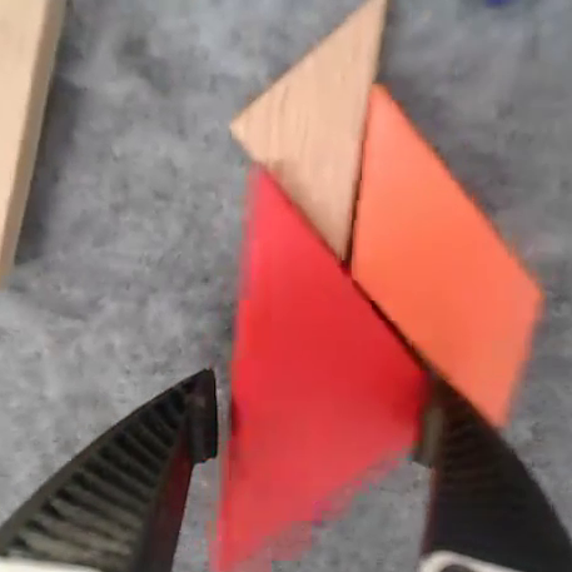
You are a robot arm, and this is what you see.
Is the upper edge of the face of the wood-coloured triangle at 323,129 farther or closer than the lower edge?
closer
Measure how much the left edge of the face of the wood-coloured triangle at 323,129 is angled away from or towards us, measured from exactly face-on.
3 degrees towards
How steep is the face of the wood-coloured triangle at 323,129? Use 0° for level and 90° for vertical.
3 degrees
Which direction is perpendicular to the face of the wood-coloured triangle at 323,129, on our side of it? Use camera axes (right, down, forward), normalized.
[0.00, 0.40, -0.91]
